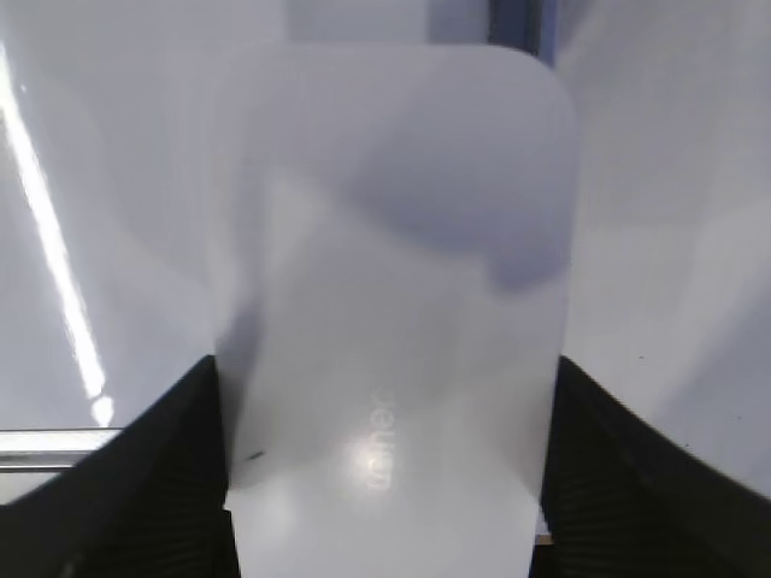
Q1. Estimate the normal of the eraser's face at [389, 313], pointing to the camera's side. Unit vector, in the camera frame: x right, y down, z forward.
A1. (-0.01, 0.34, -0.94)

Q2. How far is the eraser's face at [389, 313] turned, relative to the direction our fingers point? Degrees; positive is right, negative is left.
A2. -2

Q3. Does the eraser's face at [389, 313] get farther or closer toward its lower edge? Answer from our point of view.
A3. Farther.

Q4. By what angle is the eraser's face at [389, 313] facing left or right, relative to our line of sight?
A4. 0 deg.

